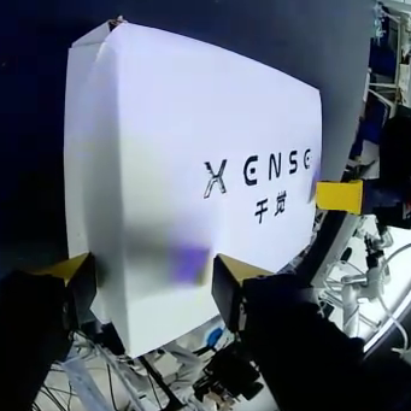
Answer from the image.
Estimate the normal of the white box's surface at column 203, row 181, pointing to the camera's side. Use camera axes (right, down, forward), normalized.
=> x=0.72, y=0.26, z=-0.65
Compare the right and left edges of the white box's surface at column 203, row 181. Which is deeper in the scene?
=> Right.
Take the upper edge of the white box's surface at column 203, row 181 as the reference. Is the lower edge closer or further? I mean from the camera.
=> Further.
